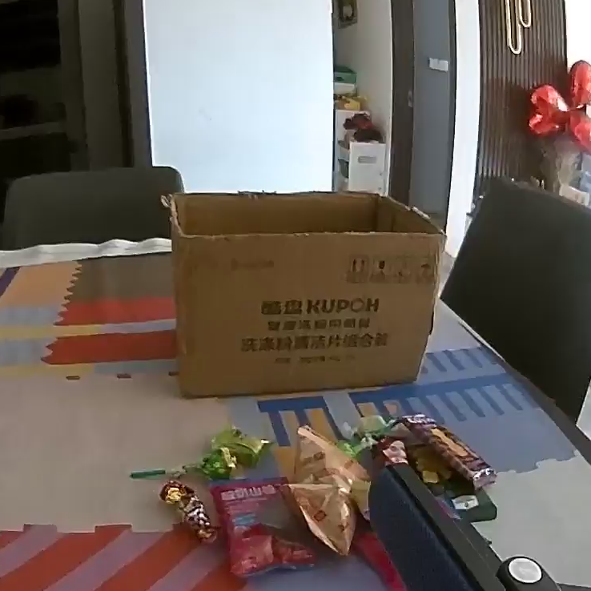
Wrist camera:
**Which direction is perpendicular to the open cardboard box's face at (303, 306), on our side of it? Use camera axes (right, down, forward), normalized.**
x=0.22, y=0.44, z=-0.87

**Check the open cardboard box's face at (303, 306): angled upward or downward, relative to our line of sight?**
Downward

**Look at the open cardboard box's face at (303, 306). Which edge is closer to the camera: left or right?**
The left edge

